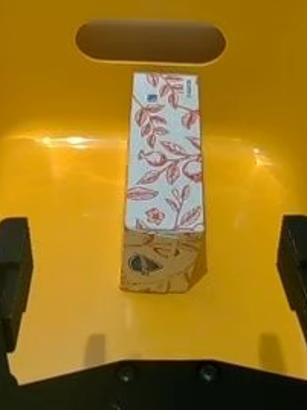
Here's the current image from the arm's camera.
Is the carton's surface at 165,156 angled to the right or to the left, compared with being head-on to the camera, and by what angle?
to the right by 4°

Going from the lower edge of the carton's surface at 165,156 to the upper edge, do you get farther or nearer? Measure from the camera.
farther

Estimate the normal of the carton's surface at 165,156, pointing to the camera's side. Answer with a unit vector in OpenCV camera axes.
(0.04, -0.54, -0.84)

